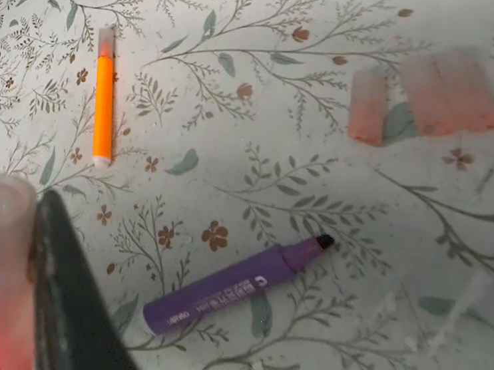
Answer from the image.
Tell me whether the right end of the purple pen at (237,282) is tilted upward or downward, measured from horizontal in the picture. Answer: upward
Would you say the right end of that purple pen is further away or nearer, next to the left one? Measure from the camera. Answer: nearer
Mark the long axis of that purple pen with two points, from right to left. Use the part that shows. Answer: (333,238) and (146,324)
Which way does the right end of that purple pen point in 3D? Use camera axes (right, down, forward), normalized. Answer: [0.83, -0.50, -0.26]
